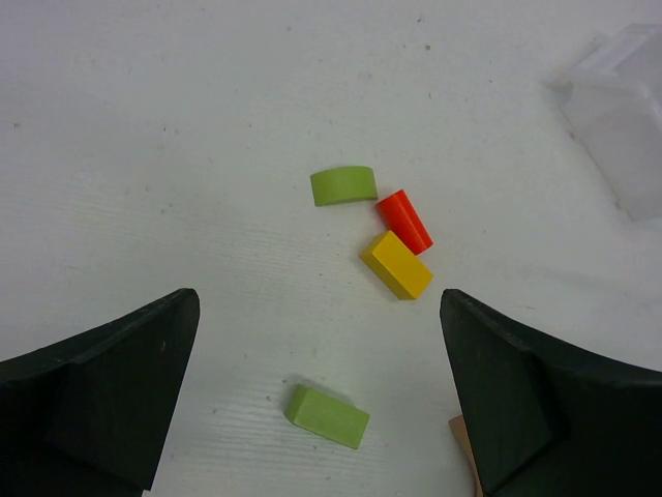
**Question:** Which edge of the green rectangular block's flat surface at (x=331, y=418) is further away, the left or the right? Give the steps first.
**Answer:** Normal (right, down, forward): [0.32, -0.15, -0.94]
Result: right

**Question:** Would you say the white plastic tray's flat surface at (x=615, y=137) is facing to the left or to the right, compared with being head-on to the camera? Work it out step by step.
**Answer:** Normal (right, down, forward): [-0.78, 0.58, -0.24]
Result: left

